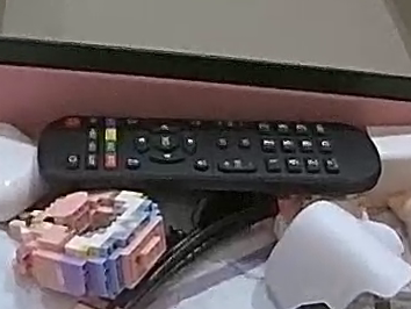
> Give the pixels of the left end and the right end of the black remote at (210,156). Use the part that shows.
(39,151) and (380,160)
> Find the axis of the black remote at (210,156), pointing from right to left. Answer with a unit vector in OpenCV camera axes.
x=-0.99, y=-0.03, z=-0.14
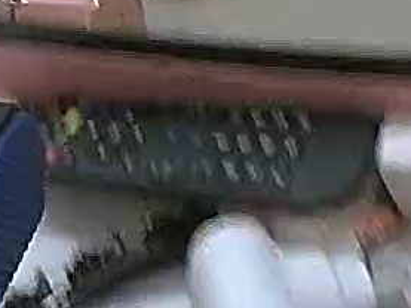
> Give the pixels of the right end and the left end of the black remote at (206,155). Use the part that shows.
(377,168) and (37,136)
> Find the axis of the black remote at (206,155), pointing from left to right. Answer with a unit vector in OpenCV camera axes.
x=0.86, y=0.07, z=-0.50
